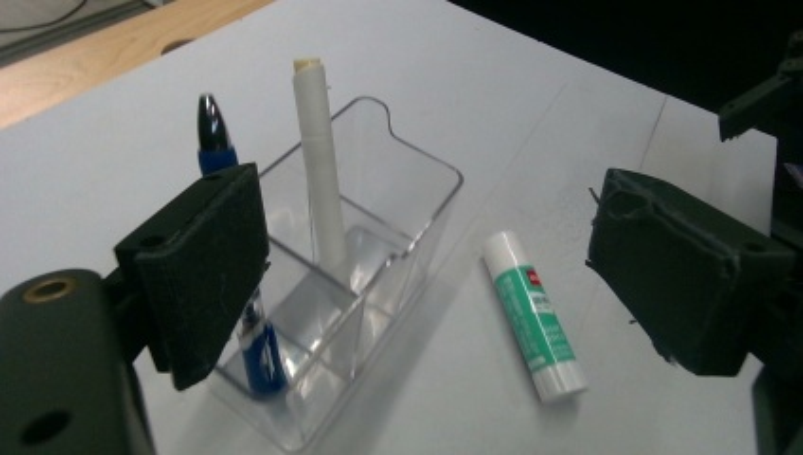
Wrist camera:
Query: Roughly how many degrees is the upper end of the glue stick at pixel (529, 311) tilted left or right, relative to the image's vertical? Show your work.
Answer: Ends: upper (494, 234); lower (567, 397)
Result: Left by 24 degrees.
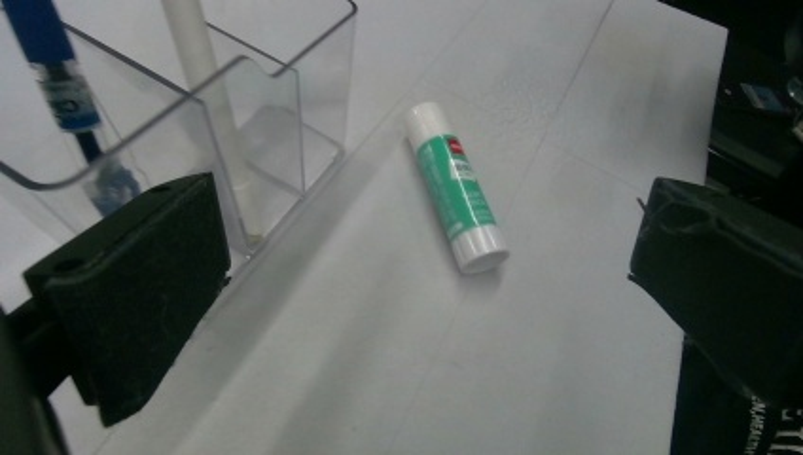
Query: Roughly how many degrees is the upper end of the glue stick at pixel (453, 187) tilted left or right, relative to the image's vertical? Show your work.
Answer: Ends: upper (418, 105); lower (488, 268)
Result: Left by 23 degrees.
